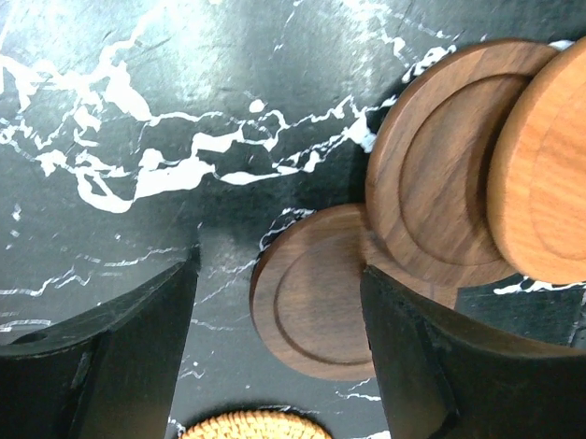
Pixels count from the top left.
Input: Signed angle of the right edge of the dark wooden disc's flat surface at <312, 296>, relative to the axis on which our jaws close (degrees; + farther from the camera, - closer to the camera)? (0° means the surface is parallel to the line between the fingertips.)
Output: 6
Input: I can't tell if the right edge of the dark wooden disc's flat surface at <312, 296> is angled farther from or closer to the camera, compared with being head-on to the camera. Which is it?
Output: farther
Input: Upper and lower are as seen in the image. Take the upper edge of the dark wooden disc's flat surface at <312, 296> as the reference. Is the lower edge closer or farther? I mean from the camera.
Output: farther
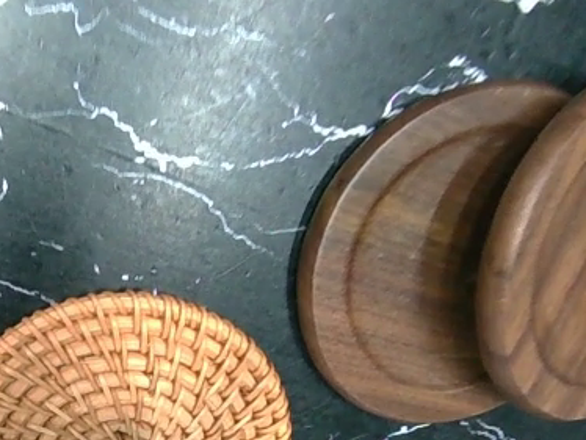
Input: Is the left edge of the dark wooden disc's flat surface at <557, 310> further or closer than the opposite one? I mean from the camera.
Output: closer
